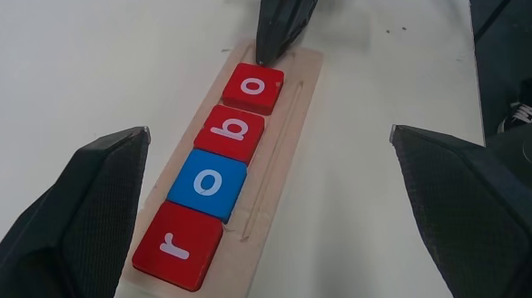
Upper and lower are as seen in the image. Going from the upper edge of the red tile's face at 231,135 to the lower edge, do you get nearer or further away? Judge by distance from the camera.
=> Nearer
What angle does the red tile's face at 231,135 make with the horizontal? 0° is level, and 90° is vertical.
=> 0 deg
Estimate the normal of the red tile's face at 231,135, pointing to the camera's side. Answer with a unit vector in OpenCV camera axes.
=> [0.00, -0.57, -0.82]
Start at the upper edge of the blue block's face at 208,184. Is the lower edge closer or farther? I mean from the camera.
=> Closer
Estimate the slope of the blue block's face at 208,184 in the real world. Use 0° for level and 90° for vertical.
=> 1 deg
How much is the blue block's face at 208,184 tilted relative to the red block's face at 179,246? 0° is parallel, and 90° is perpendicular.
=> 1 deg
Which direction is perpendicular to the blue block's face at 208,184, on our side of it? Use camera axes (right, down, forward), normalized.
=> [0.01, -0.57, -0.82]
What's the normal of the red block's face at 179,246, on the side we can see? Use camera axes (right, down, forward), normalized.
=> [0.01, -0.55, -0.84]
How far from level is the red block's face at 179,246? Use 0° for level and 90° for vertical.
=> 1 deg
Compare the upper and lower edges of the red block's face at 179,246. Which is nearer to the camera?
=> Lower
